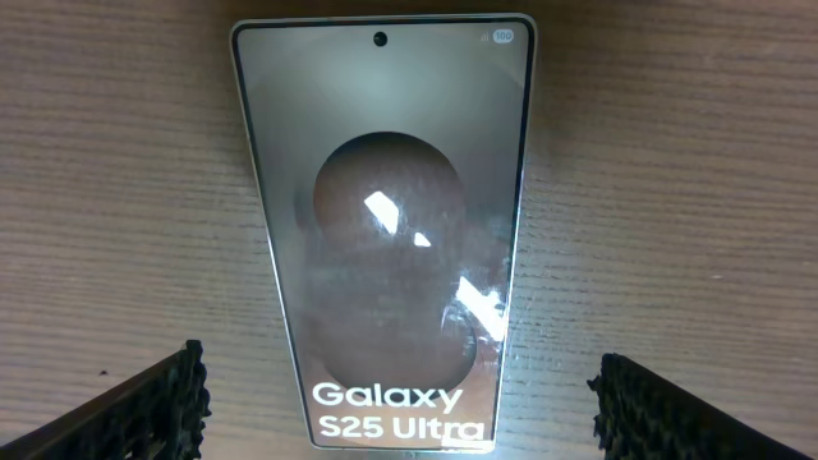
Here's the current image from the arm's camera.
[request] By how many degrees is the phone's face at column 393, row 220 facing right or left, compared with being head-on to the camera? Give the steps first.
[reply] Normal (right, down, forward): (-0.01, 0.46, -0.89)
Result: 3° left
